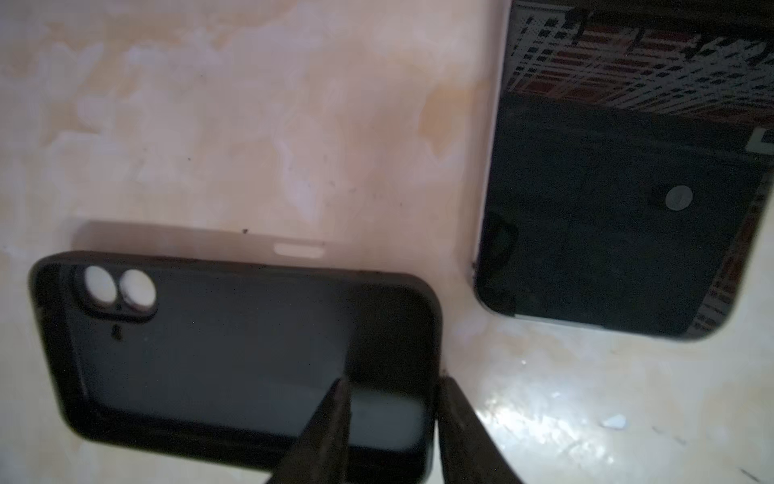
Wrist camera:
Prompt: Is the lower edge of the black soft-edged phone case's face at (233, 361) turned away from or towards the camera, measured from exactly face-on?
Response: away

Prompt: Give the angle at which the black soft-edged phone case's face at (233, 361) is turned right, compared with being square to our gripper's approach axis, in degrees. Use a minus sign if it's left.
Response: -8

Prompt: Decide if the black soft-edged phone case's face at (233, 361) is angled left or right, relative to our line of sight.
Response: left

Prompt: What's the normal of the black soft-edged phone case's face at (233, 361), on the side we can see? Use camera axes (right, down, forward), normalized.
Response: x=-0.14, y=0.20, z=-0.97

